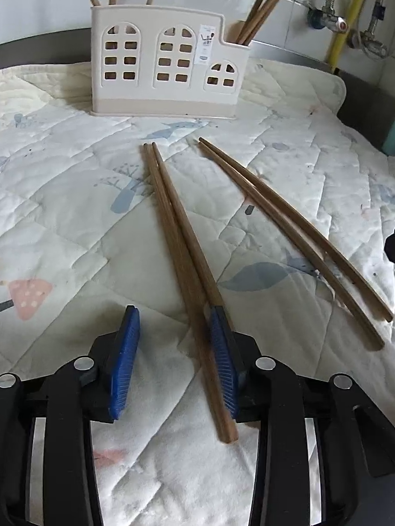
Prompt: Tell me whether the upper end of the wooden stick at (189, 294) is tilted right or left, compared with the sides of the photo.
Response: left

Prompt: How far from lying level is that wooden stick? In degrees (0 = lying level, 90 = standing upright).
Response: 1 deg

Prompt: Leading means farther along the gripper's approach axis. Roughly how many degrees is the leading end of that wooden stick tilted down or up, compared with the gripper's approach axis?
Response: up by 37 deg

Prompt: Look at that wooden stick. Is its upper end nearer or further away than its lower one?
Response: further away

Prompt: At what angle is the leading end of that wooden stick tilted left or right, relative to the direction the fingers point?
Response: left by 14 deg

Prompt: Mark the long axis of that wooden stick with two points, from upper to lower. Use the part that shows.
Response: (148, 143) and (229, 443)

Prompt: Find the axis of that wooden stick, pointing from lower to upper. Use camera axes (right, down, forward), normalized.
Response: [-0.25, -0.81, 0.53]

